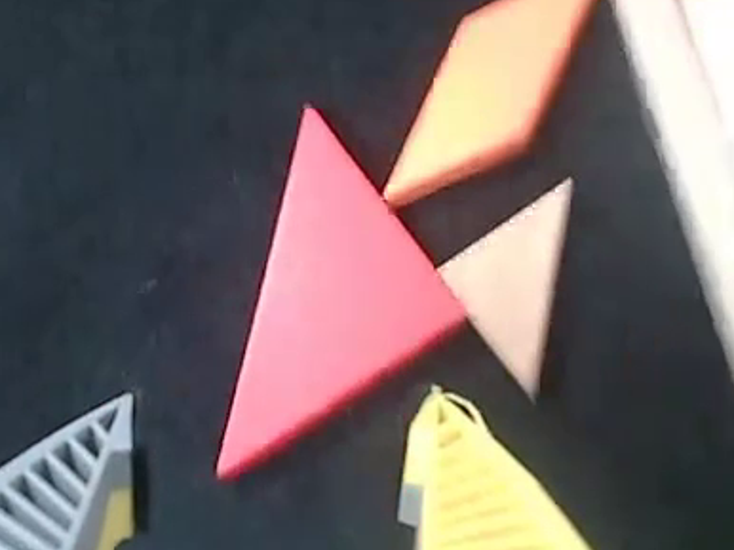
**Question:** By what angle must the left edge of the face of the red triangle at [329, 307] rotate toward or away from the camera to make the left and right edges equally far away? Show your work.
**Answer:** Normal (right, down, forward): [-0.22, -0.26, -0.94]
Result: Turn it 15 degrees toward the camera.

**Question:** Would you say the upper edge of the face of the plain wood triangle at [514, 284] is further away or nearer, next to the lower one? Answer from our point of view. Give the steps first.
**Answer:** Normal (right, down, forward): [-0.23, -0.24, -0.94]
Result: Further away.

